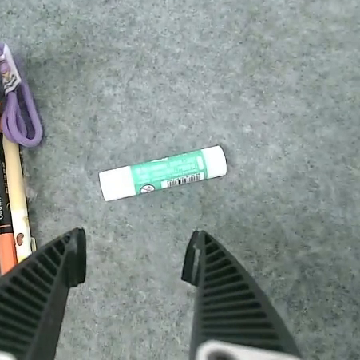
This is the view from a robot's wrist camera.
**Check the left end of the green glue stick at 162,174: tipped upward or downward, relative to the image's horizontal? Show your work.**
Ends: left 101,188; right 225,159
Result: Down.

